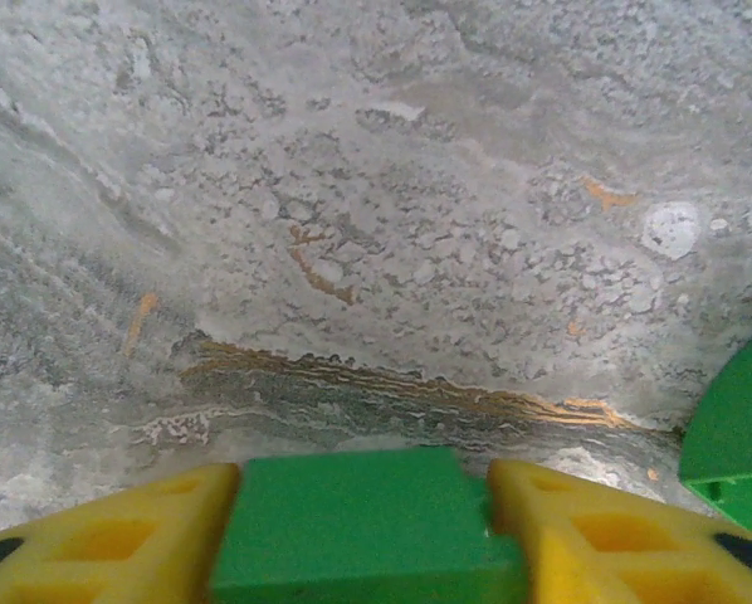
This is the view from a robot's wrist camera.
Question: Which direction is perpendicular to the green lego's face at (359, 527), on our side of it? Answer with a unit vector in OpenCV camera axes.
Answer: [-0.01, -0.95, -0.31]

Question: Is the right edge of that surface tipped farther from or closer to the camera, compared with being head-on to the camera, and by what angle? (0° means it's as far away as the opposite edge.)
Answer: 2° closer to the camera

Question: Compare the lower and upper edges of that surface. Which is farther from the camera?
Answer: the upper edge

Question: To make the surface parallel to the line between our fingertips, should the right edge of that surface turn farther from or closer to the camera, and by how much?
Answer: turn it 1° farther from the camera

